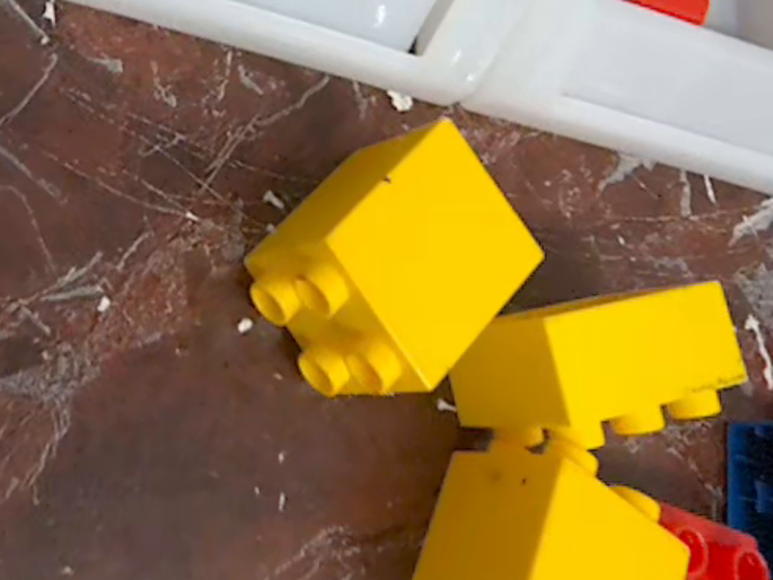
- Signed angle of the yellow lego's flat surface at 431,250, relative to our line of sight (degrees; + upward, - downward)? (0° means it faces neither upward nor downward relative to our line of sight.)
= 10
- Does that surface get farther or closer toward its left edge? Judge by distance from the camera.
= closer
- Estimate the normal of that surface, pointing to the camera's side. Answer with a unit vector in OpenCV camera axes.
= [0.59, -0.11, -0.80]
